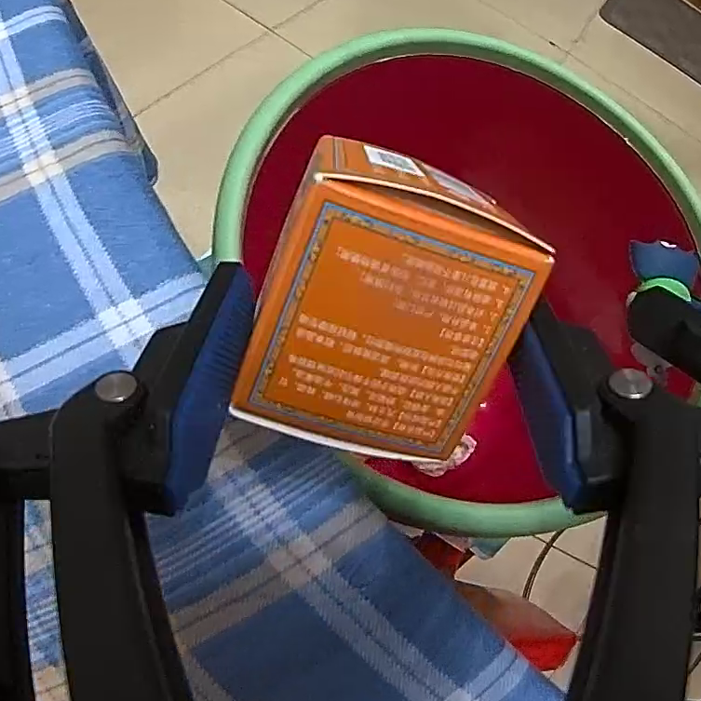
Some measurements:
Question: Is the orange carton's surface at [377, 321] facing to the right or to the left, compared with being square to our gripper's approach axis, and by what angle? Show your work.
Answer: Normal (right, down, forward): (0.00, 0.50, -0.87)
Fingers: (0.04, -0.61, 0.79)
Result: 2° to the right

